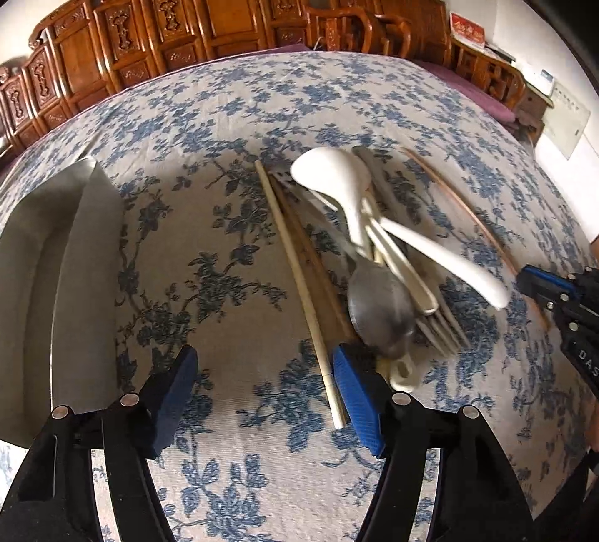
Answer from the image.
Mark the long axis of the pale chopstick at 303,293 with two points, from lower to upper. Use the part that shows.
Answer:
342,427 and 257,160
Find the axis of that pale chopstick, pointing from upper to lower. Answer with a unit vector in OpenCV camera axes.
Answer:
(0.28, 0.85, -0.45)
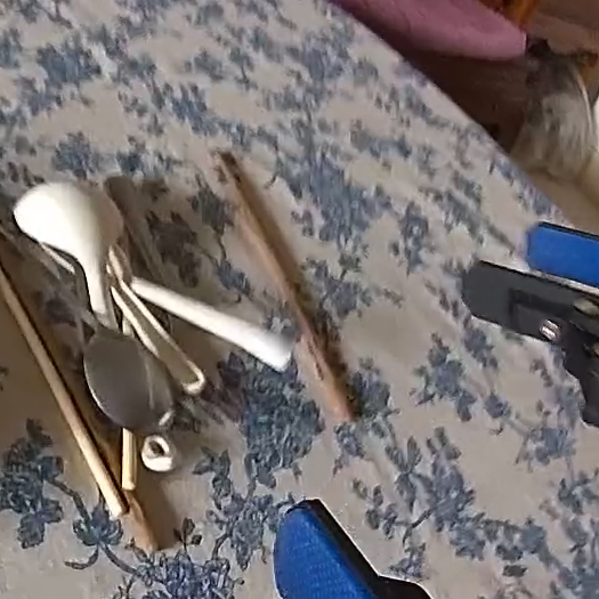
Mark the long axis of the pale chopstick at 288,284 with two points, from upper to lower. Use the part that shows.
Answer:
223,150 and 344,422
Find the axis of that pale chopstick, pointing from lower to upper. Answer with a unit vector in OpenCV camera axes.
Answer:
(-0.33, -0.73, 0.60)
